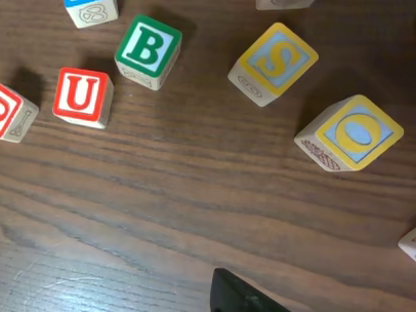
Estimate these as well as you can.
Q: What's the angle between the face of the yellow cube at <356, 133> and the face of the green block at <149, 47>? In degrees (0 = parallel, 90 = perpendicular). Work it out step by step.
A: Normal (right, down, forward): (0.12, -0.04, -0.99)
Other normal: (0.12, -0.06, -0.99)
Result: 1 degree
